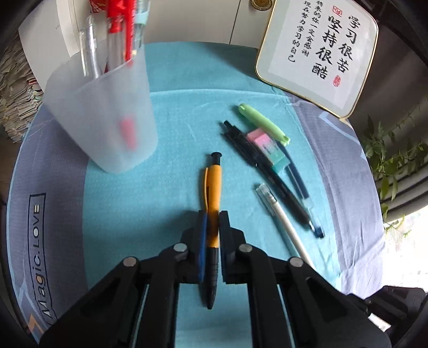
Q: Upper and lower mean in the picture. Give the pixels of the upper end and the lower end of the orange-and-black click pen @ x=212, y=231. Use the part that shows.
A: x=213, y=152 and x=212, y=309
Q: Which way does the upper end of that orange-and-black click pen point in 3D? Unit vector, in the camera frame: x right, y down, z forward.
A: (0.01, -0.92, 0.40)
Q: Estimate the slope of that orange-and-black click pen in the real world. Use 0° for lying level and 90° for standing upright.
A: 1°
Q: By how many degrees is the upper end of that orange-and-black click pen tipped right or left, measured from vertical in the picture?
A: 0°
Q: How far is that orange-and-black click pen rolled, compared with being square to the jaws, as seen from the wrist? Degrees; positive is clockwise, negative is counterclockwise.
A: 0
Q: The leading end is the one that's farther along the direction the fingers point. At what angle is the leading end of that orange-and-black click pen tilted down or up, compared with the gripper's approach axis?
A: 51° up
